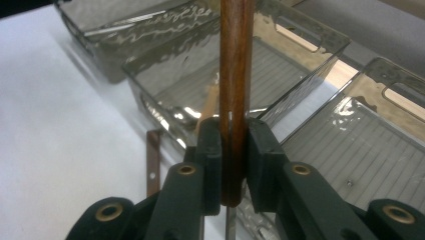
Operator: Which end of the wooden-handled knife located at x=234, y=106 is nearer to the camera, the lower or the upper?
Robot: upper
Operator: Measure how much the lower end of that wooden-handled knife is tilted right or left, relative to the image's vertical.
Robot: left by 1°
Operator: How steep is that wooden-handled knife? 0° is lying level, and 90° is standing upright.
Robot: 48°
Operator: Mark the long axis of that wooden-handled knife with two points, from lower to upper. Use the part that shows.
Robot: x=232, y=206 and x=236, y=0
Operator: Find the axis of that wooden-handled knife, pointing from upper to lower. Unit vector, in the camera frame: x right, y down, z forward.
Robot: (0.00, 0.97, 0.25)
